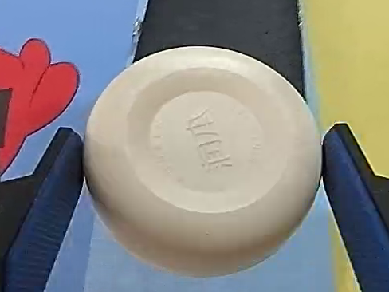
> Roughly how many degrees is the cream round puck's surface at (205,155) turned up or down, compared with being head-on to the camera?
Up by 25 deg.
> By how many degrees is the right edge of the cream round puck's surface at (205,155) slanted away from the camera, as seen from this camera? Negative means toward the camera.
7
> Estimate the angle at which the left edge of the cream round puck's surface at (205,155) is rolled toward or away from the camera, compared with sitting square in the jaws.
Toward by 5 deg.
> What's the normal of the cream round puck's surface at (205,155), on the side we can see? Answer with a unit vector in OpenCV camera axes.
[0.10, -0.43, -0.90]
